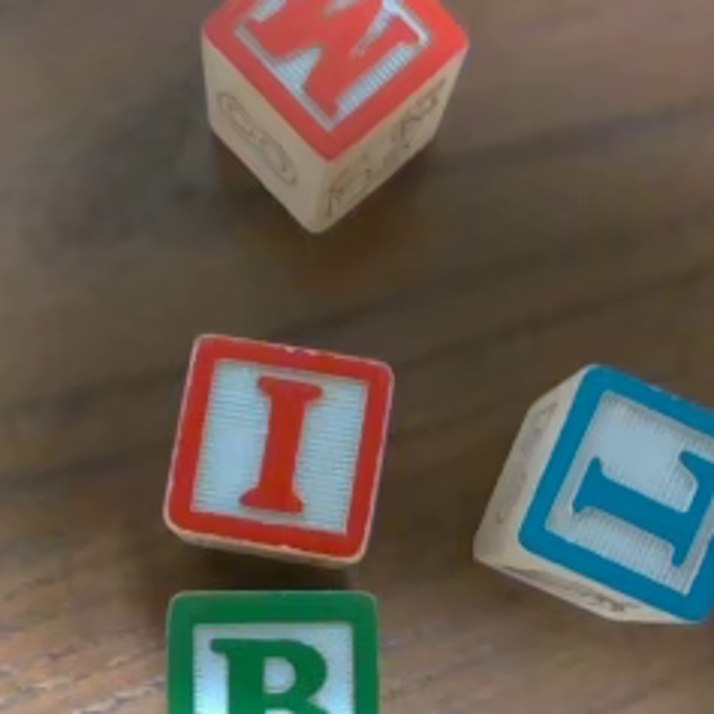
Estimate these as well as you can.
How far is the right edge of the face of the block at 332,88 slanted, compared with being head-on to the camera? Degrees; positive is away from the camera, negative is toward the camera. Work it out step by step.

Normal (right, down, forward): x=0.09, y=-0.21, z=-0.97
Result: 4

